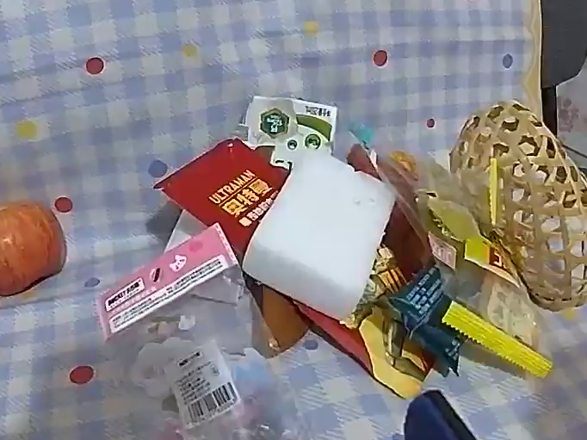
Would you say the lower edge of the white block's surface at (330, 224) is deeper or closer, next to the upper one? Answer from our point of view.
closer
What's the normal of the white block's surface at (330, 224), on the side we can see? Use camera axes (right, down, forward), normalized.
[0.29, -0.64, -0.71]
